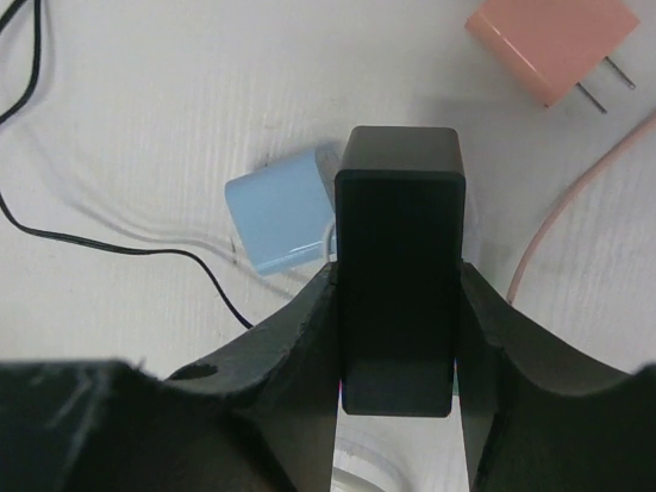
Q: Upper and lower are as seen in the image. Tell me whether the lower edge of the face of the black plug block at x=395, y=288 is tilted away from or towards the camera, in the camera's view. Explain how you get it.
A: Normal (right, down, forward): (-0.17, 0.39, -0.90)
Result: Away from the camera
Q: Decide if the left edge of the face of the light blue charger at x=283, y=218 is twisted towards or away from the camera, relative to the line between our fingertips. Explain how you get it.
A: Normal (right, down, forward): (-0.30, 0.26, -0.92)
Line between the fingertips: (0.99, 0.00, -0.15)
Result: Away from the camera
